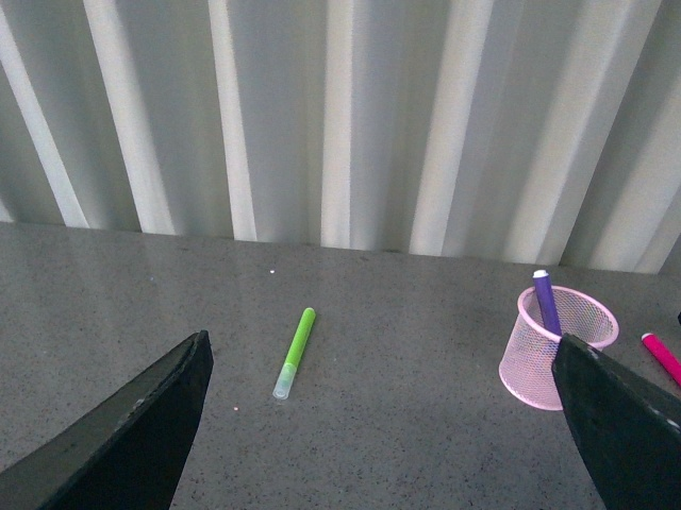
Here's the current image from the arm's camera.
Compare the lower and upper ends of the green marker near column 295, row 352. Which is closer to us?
Lower
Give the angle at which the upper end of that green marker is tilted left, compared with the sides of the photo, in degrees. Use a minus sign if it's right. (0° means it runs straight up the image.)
-20
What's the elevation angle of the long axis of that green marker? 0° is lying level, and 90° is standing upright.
3°
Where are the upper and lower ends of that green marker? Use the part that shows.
column 311, row 308 and column 278, row 398
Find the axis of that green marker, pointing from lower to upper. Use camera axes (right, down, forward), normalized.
(0.18, -0.53, 0.83)
